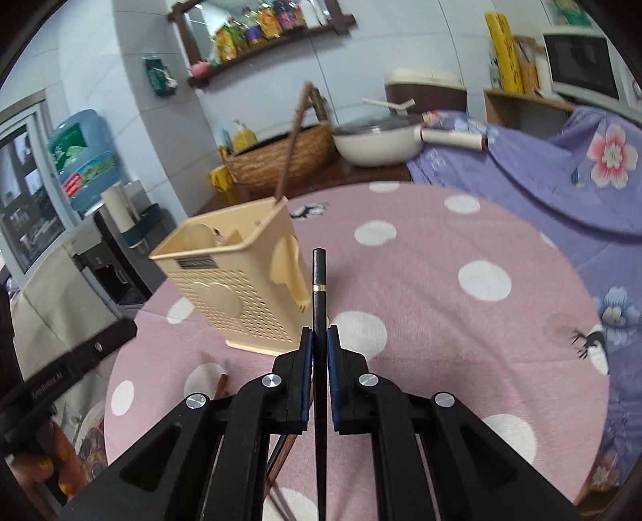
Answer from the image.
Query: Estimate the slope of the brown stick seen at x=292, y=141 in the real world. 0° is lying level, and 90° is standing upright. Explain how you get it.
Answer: Ends: upper x=310, y=81; lower x=277, y=203
Axis, lower to upper (right, down, forward): x=0.25, y=-0.89, z=-0.38
Up: x=-0.29, y=-0.77, z=-0.57
Result: 56 degrees
